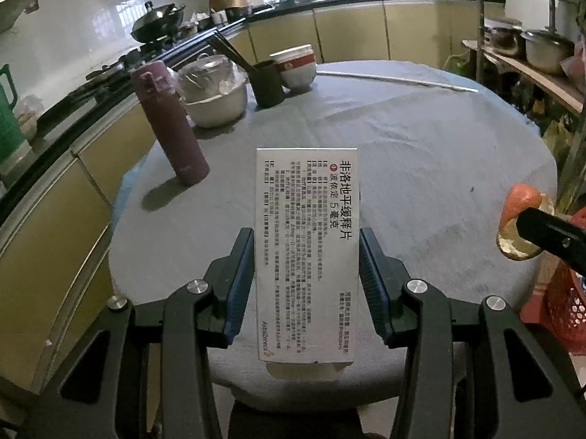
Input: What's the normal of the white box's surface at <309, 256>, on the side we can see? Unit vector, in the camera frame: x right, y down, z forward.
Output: (-0.07, 0.00, -1.00)
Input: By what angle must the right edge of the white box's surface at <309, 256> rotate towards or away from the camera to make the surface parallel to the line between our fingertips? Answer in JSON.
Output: {"turn": "away", "degrees": 3}
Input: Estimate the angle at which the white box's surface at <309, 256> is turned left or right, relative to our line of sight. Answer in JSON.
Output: {"direction": "left", "degrees": 1}
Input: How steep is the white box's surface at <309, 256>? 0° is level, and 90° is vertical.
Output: 42°
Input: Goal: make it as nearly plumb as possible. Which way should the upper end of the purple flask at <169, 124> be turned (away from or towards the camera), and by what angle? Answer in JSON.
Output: {"turn": "away", "degrees": 1}
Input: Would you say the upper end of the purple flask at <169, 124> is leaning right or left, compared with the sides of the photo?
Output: left
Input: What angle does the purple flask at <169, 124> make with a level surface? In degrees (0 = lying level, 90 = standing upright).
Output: 89°
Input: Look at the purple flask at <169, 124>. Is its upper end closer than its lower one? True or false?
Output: true
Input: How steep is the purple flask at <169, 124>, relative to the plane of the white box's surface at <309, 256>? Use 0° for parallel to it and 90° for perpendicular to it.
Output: 49°
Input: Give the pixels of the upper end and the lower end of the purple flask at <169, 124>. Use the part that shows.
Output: <144, 64> and <198, 182>
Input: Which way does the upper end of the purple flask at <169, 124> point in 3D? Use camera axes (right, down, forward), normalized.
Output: (-0.21, -0.64, -0.74)
